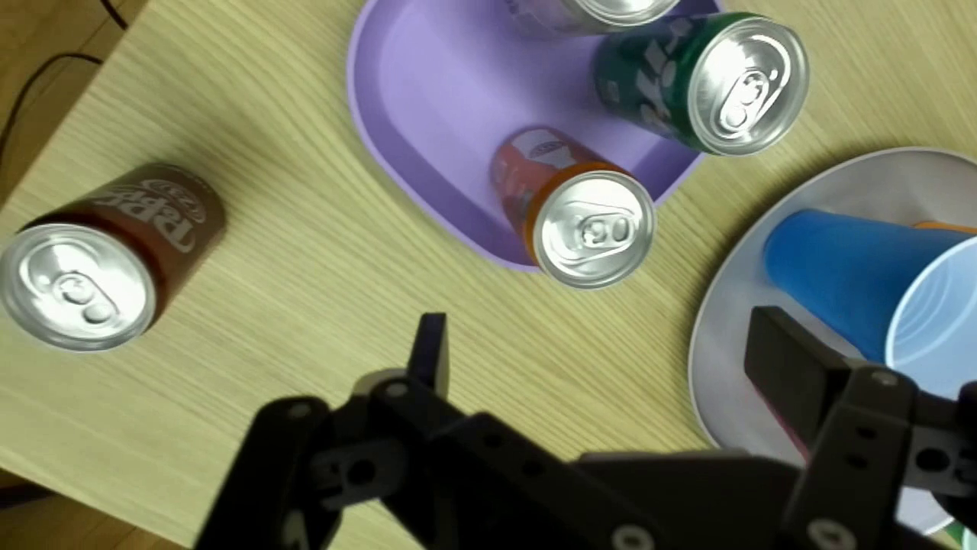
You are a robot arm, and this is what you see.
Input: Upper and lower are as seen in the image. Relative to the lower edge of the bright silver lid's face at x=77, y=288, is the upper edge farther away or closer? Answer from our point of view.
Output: Closer.
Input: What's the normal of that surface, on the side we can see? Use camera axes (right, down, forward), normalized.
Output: (0.18, 0.40, -0.90)
